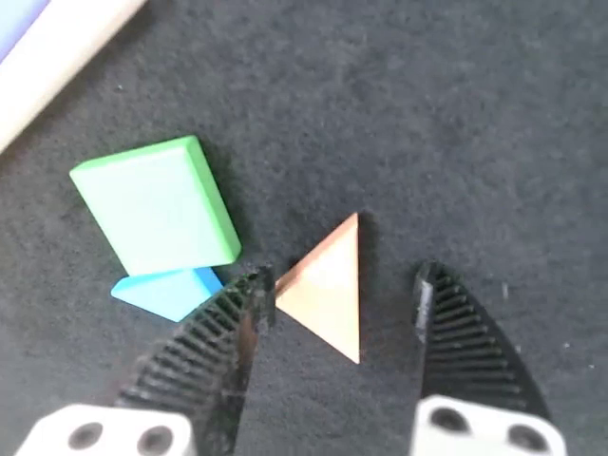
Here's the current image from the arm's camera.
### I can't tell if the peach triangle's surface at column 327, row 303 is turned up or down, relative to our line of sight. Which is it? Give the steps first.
Normal (right, down, forward): (-0.22, 0.53, -0.82)
Result: down

